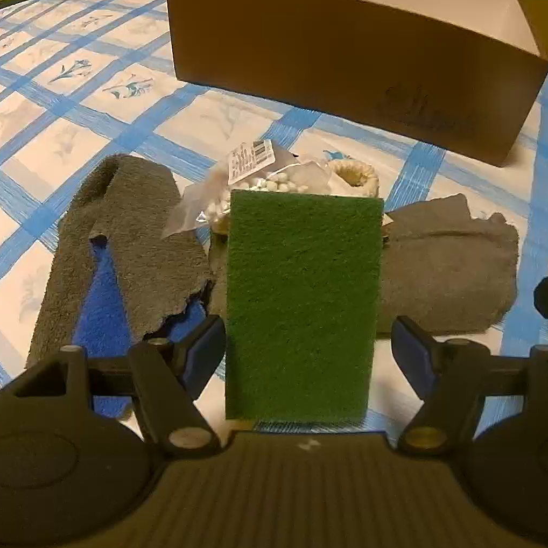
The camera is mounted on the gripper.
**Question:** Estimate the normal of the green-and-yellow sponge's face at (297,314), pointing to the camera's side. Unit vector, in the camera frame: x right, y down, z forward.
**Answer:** [0.01, 0.19, -0.98]

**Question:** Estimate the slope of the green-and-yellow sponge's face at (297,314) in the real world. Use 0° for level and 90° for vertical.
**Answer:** 41 deg.

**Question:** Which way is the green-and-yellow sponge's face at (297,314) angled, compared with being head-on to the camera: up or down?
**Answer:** Down.

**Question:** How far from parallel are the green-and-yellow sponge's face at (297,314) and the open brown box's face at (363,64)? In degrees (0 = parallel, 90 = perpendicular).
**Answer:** 52 deg.

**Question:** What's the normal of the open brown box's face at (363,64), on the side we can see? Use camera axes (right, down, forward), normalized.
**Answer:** [-0.37, 0.79, -0.48]

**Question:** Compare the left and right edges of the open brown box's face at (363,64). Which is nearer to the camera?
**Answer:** The right edge.

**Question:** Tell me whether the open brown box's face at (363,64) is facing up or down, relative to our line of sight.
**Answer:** Down.

